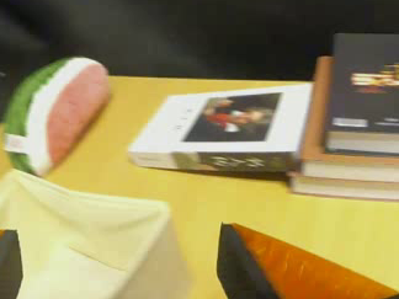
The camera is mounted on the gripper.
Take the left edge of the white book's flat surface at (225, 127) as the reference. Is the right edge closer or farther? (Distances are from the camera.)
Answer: closer
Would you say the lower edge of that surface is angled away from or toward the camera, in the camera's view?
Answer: toward
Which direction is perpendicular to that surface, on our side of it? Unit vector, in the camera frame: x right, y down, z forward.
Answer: x=-0.30, y=-0.75, z=-0.59
